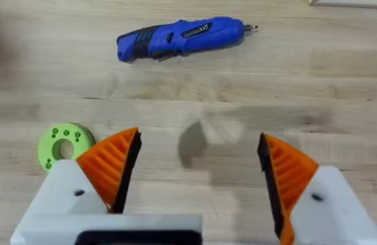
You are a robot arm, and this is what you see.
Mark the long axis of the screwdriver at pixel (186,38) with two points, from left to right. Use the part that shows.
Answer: (115,48) and (256,28)
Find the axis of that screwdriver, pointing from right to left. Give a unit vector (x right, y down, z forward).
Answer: x=-0.98, y=0.11, z=0.13
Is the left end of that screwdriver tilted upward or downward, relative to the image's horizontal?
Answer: Downward.
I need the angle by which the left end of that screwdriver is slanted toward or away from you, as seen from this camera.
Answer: Away from me by 6°.
